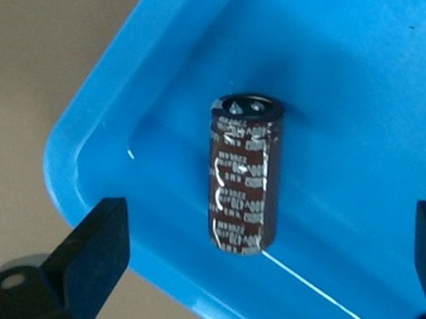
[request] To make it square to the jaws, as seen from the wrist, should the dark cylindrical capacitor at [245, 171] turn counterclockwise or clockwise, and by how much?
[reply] turn it 3 degrees counterclockwise
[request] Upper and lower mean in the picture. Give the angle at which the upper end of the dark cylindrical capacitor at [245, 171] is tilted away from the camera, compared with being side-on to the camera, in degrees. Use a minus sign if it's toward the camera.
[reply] -29
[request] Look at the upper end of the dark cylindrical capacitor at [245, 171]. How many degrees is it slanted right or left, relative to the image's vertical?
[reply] 1 degree right
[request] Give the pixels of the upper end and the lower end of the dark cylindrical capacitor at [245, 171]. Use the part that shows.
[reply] [246, 94] and [244, 254]
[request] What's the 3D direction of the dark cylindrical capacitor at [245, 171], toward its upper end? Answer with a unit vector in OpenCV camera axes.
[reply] [-0.02, -0.89, -0.45]
